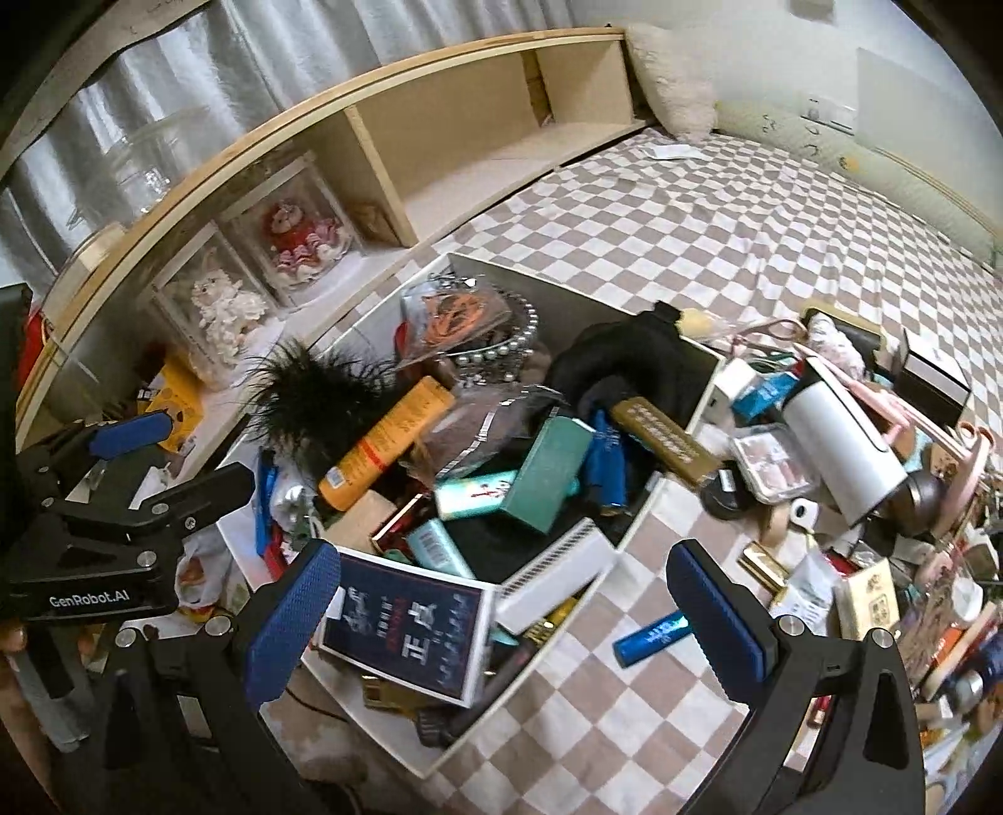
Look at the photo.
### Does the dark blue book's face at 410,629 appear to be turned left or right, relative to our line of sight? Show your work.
Normal (right, down, forward): (-0.28, -0.45, -0.85)
Result: left

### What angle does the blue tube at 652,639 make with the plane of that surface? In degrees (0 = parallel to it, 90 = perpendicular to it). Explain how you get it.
Ends: right 688,619; left 615,658
Axis, left to right (right, down, forward): (0.92, -0.39, 0.07)
Other normal: (-0.28, -0.45, -0.85)
Result: 8°

